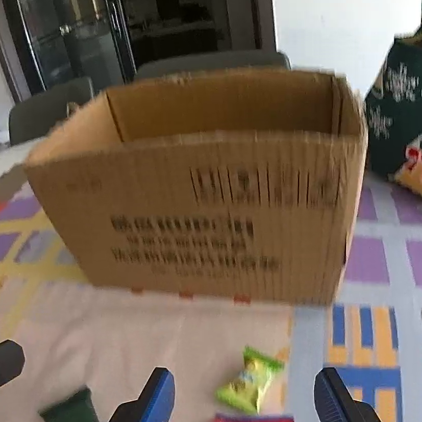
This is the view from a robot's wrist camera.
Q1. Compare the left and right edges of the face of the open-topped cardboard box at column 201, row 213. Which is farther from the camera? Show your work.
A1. Normal (right, down, forward): (-0.24, 0.65, -0.72)
Result: Left

